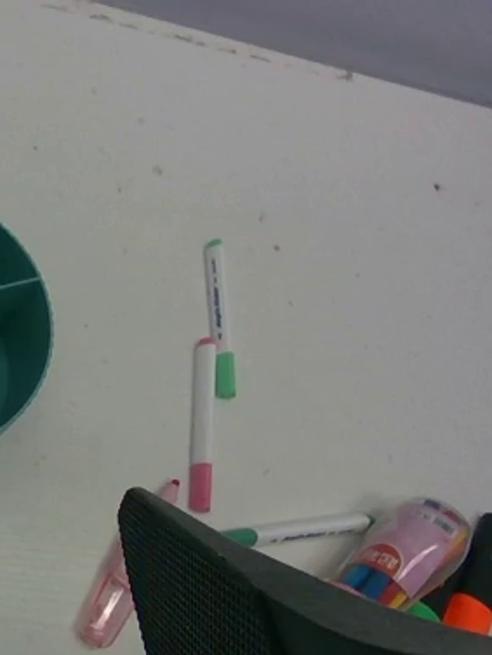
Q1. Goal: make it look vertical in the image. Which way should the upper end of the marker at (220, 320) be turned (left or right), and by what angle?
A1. Turn it 7° right

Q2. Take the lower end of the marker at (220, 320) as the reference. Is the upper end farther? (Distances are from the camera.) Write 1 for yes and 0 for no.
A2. 1

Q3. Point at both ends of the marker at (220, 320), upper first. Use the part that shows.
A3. (210, 240) and (229, 398)

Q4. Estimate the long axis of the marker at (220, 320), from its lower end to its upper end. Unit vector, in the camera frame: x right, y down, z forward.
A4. x=-0.13, y=-0.88, z=0.46

